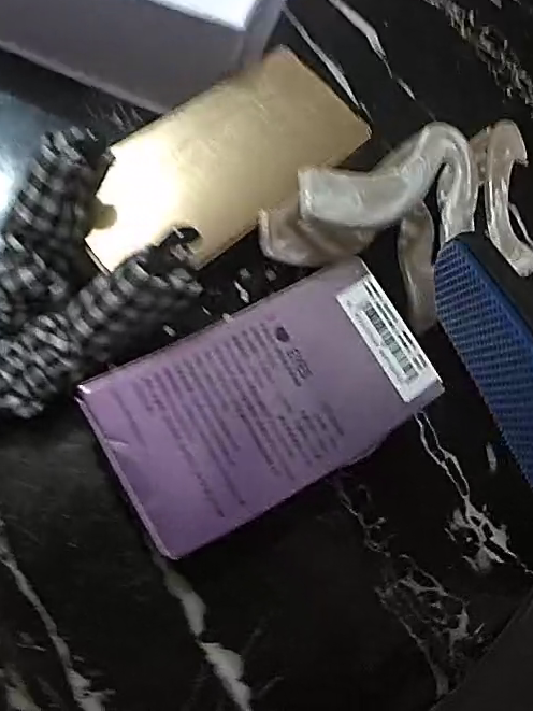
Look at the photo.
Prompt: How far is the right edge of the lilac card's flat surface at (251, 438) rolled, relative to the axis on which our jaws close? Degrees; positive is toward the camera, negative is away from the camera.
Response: -11

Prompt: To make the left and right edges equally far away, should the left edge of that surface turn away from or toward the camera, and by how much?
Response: turn it 20 deg away from the camera

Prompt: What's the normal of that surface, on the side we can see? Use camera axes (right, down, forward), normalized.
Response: [0.36, -0.15, -0.92]

